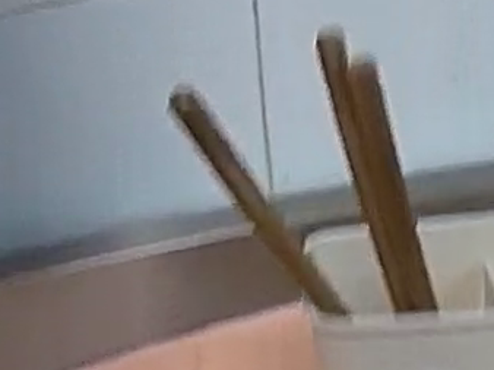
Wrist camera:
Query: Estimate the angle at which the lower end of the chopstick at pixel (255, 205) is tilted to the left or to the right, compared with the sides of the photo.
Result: Right by 35 degrees.
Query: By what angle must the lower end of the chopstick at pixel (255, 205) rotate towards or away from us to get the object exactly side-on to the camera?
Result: Turn it towards us by 37 degrees.
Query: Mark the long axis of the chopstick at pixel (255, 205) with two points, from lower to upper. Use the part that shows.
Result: (339, 321) and (175, 89)
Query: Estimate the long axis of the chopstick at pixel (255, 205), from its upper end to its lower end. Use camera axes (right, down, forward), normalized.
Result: [0.48, 0.67, 0.57]
